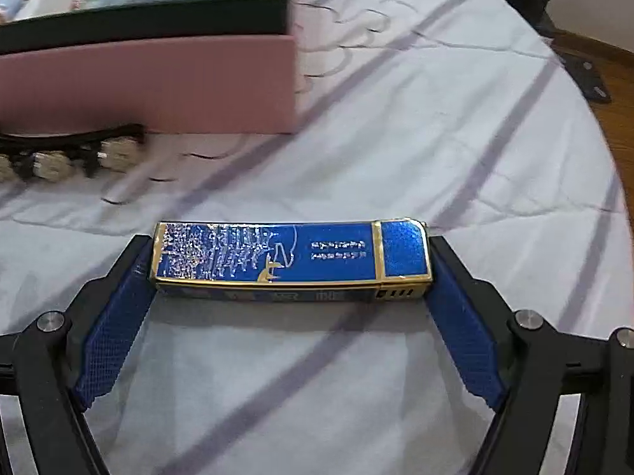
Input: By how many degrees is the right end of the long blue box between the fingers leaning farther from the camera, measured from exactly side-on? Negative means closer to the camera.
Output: -4
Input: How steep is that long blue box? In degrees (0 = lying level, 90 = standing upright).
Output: 3 degrees
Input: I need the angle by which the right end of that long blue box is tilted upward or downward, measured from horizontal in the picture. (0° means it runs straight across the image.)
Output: 0 degrees
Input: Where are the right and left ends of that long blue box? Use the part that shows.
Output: (434, 254) and (151, 257)
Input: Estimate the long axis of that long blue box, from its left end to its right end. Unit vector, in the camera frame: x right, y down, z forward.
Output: (1.00, -0.02, 0.00)
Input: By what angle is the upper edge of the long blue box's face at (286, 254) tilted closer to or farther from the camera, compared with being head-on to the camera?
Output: Farther from the camera by 23 degrees
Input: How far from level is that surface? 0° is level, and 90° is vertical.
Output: 3 degrees
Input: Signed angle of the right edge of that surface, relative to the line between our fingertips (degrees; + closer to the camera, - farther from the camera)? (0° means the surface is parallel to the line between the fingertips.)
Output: 5
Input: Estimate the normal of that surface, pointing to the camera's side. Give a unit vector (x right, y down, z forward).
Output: (-0.01, -0.42, -0.91)
